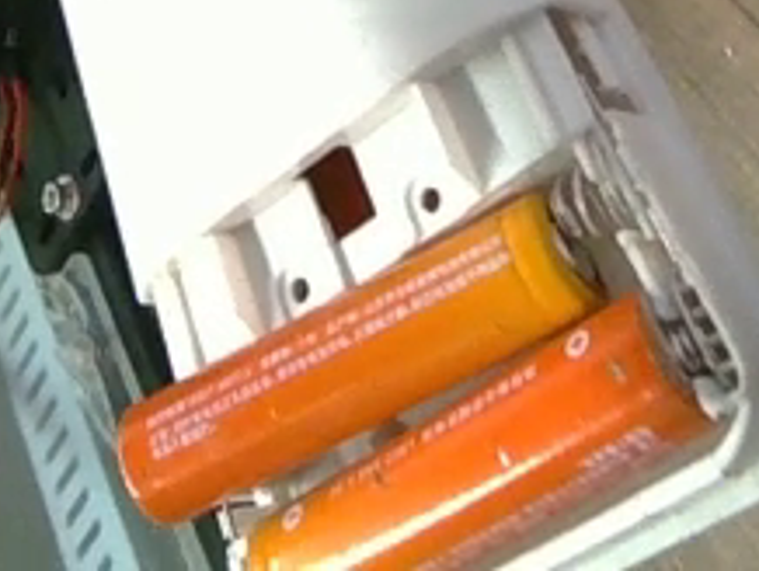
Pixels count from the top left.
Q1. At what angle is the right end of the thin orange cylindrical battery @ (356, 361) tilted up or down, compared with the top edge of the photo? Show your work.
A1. Ends: right (571, 243); left (130, 484)
Result: up by 29 deg

